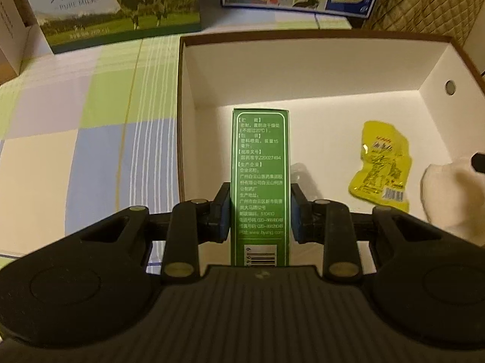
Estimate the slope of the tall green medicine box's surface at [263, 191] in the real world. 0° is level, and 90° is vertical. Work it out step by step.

Normal (right, down, forward): [0.02, -0.12, -0.99]
Up: [0.02, -0.36, -0.93]
Result: 14°

